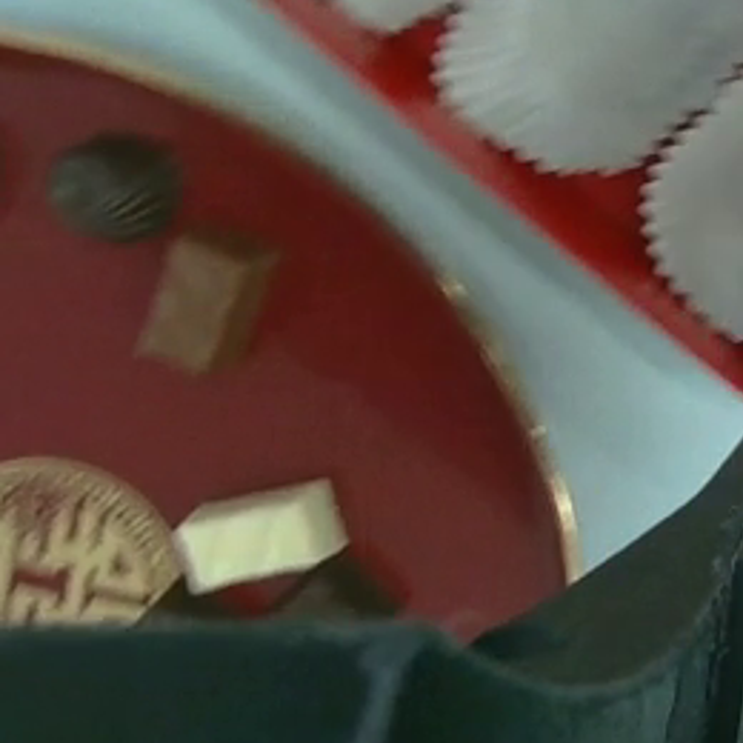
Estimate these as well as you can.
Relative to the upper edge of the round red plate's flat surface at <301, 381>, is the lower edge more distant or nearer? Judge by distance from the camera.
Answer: More distant.
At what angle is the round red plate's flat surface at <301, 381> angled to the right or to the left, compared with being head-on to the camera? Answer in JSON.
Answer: {"direction": "left", "degrees": 26}
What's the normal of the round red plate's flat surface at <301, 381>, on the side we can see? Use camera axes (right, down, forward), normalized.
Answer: [-0.38, 0.25, -0.89]
